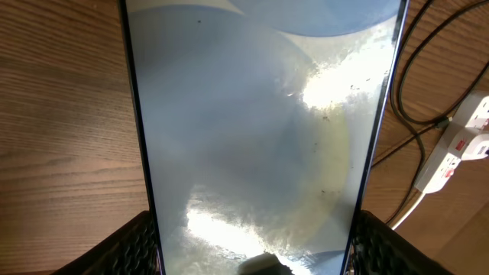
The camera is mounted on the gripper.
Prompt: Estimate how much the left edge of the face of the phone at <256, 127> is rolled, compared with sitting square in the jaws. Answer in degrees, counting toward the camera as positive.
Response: 3

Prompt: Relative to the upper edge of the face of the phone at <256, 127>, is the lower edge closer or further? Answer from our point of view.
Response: further

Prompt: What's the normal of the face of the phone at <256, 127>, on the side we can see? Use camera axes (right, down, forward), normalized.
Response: [0.05, 0.31, -0.95]

